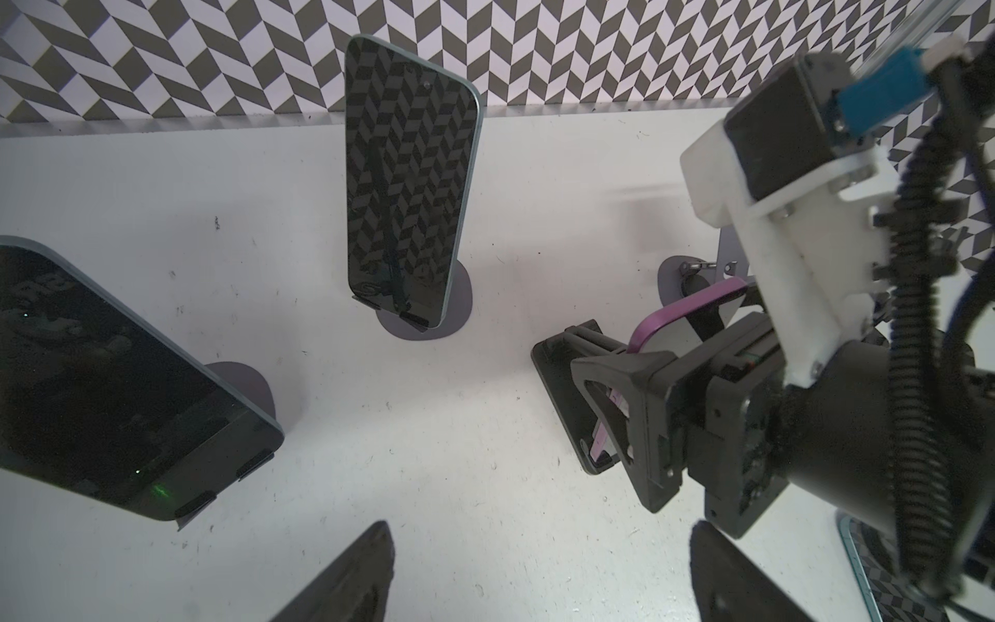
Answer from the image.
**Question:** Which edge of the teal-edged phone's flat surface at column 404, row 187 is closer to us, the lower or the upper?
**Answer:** Upper.

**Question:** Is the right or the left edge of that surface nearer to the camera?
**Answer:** Right.

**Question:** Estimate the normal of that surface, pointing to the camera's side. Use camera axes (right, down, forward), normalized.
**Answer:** [-0.28, 0.53, -0.80]

